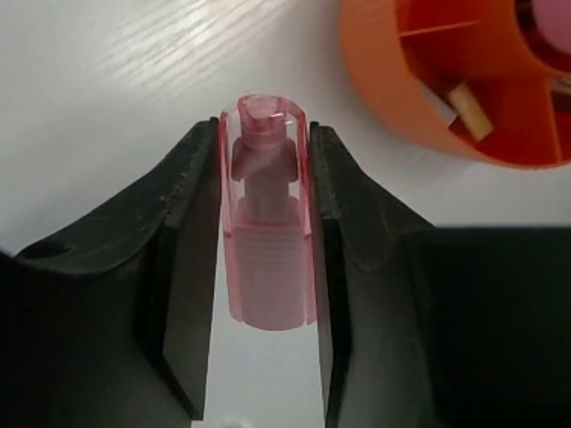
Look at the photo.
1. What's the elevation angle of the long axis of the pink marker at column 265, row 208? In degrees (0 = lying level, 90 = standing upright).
33 degrees
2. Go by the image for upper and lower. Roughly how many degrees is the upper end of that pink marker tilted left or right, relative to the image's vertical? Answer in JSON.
{"direction": "left", "degrees": 4}
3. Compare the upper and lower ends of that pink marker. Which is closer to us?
upper
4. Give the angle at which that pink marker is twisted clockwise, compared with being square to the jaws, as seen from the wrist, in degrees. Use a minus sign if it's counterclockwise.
-1
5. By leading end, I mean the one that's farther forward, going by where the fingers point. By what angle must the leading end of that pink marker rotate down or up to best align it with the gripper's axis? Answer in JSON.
{"turn": "down", "degrees": 71}
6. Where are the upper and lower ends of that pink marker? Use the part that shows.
column 258, row 94 and column 273, row 330
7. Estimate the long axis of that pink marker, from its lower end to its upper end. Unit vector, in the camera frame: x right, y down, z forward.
(-0.03, -0.71, -0.71)
